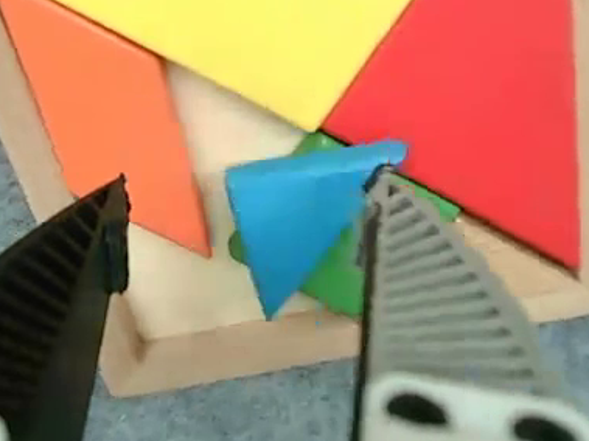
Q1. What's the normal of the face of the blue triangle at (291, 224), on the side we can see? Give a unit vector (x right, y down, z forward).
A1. (0.05, 0.60, -0.80)

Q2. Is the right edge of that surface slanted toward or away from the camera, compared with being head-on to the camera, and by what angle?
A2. 3 degrees away

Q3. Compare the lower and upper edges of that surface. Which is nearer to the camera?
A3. upper

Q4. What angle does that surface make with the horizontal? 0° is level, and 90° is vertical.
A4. 5 degrees

